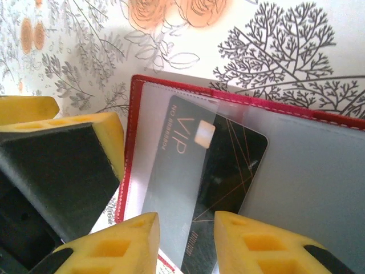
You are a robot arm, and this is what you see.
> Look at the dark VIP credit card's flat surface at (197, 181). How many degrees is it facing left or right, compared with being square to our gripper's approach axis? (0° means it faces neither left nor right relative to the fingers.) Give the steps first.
Normal (right, down, forward): x=-0.65, y=0.06, z=-0.75
Fingers: x=0.00, y=-0.42, z=0.91
Result: Left by 43°.
